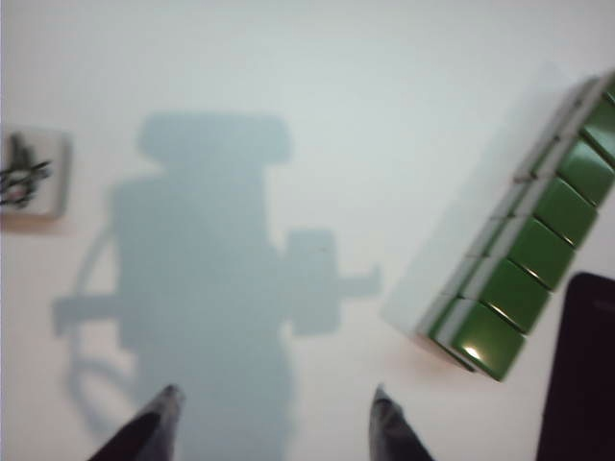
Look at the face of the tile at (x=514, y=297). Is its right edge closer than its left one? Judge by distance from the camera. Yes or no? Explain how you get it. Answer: Normal (right, down, forward): x=0.26, y=-0.03, z=-0.96
Result: no
